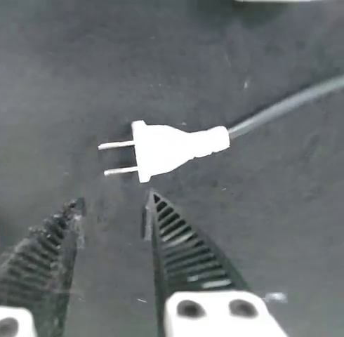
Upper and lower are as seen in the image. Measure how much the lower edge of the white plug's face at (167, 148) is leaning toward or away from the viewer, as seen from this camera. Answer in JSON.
{"direction": "away", "degrees": 18}
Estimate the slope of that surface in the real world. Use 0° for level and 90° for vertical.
8°
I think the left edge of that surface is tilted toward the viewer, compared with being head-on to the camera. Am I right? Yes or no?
yes
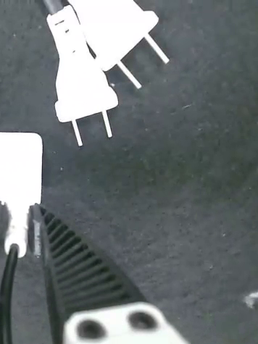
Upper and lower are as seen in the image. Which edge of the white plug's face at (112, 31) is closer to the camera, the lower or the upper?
upper
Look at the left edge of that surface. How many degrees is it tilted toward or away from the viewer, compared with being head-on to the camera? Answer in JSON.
{"direction": "toward", "degrees": 2}
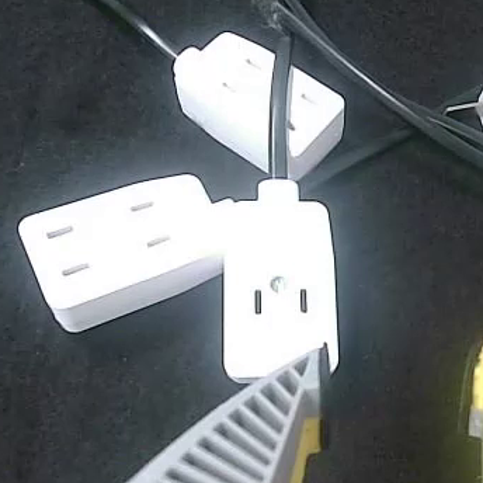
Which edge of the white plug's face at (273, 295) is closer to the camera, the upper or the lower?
lower
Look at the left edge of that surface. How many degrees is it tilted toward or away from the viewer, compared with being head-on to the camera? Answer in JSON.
{"direction": "away", "degrees": 4}
